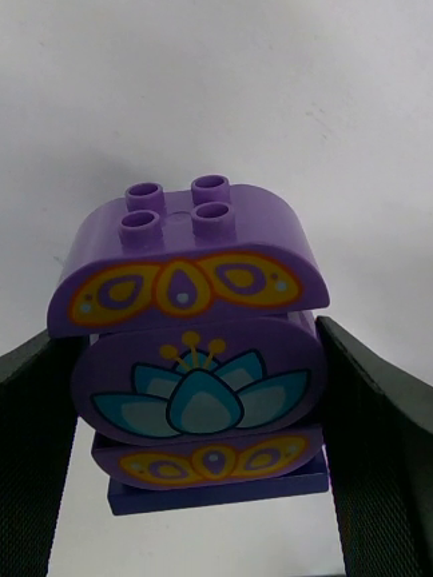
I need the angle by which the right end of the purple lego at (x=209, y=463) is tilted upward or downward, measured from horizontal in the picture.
6° upward

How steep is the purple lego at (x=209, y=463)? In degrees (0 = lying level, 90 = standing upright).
27°

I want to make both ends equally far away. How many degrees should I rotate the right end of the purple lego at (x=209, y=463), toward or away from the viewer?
Turn it 6° away from the viewer

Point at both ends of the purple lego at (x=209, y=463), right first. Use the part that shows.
(x=324, y=450) and (x=92, y=476)

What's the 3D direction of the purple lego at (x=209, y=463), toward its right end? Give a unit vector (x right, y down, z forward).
x=0.99, y=-0.13, z=-0.06

